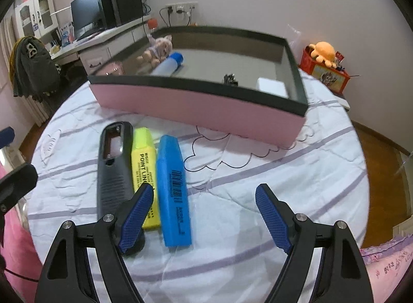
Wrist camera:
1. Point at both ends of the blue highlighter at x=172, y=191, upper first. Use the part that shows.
x=168, y=134 and x=179, y=247
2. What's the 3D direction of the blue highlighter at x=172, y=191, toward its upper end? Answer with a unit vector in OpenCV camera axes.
[-0.18, -0.83, 0.53]
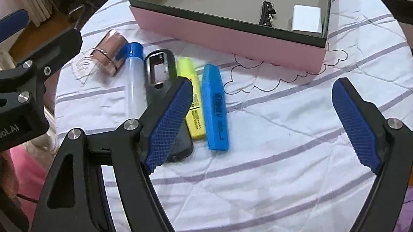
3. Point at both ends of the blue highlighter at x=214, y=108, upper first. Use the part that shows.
x=209, y=64 and x=220, y=151
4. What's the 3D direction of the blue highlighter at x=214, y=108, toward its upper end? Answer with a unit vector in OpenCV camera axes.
[-0.08, -0.92, 0.38]
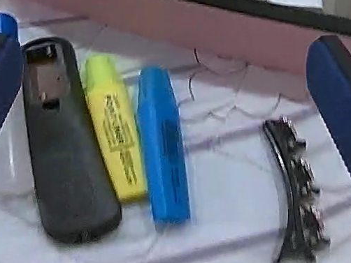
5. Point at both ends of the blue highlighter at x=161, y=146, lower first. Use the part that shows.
x=173, y=223 and x=150, y=67
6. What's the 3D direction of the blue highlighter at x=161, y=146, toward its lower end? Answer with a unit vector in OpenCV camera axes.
[0.14, 0.88, -0.45]
